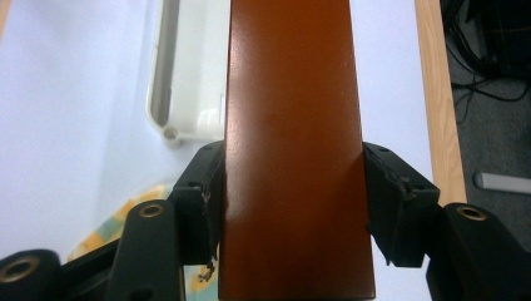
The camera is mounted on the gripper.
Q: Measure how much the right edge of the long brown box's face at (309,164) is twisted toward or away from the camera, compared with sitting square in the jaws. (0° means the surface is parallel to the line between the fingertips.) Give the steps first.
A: Normal (right, down, forward): x=0.05, y=-0.25, z=-0.97
Line between the fingertips: x=1.00, y=0.01, z=0.01
Result: 2 degrees away from the camera
